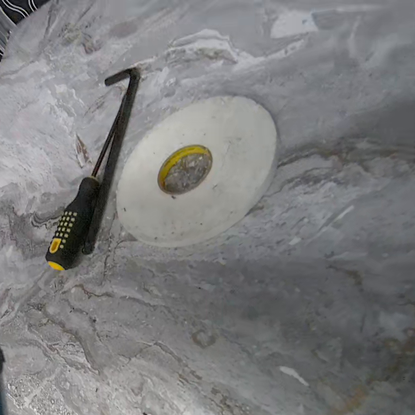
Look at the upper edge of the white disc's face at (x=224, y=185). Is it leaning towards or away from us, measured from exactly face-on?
Away from us.
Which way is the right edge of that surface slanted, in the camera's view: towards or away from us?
Towards us.
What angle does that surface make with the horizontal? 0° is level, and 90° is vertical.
0°.
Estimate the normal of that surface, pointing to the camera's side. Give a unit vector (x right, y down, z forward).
[-0.33, -0.47, -0.82]
